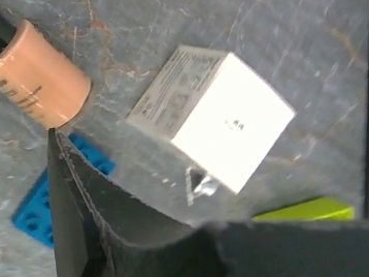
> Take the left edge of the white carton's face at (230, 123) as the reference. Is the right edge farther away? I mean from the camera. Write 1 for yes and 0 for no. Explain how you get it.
Normal (right, down, forward): [0.56, 0.27, -0.78]
Result: 1
